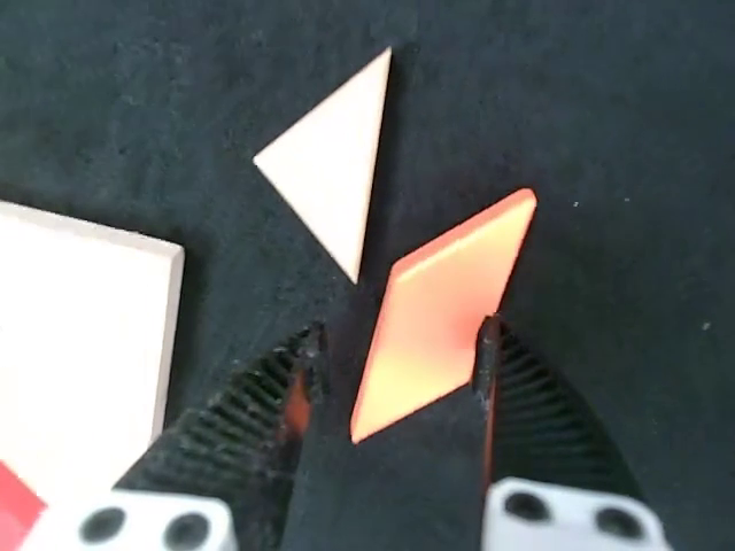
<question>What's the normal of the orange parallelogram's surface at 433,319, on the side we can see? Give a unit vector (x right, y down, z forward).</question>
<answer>(0.05, 0.42, -0.91)</answer>
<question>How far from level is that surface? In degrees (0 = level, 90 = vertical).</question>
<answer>3 degrees</answer>
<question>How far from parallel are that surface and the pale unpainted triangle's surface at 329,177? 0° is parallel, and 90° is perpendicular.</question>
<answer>6 degrees</answer>
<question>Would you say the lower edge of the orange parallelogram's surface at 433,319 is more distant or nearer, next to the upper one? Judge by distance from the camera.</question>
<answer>more distant</answer>
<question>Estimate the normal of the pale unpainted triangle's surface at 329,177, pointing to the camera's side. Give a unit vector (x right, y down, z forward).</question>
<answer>(-0.05, 0.37, -0.93)</answer>
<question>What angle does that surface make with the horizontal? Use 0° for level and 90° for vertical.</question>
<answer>4 degrees</answer>
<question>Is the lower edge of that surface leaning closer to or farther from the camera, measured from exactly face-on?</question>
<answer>farther from the camera</answer>
